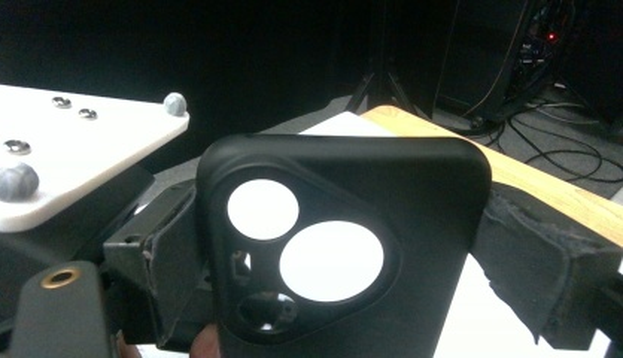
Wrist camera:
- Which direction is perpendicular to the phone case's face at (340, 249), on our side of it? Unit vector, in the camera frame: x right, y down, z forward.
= x=0.05, y=0.34, z=-0.94
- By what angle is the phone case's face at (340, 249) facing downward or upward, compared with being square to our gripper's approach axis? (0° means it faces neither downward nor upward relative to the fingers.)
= Downward by 2 deg.
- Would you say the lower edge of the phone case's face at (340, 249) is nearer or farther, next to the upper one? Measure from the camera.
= Farther.
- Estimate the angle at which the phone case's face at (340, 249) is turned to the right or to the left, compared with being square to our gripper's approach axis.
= To the right by 2 deg.
